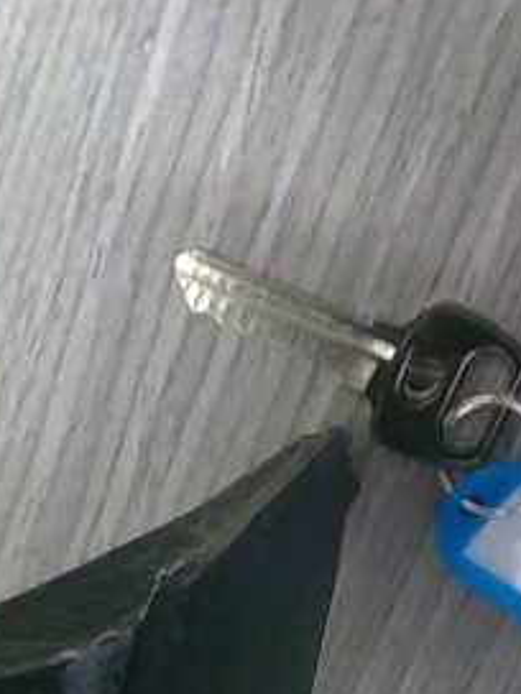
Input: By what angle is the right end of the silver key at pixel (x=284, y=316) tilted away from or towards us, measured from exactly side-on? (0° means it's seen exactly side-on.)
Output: 0°
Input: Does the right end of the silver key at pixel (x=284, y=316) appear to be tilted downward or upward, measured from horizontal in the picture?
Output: Down
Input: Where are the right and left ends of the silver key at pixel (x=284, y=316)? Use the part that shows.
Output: (x=392, y=361) and (x=171, y=269)
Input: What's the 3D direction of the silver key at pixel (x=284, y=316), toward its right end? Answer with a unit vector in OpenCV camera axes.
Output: x=0.92, y=0.39, z=-0.01
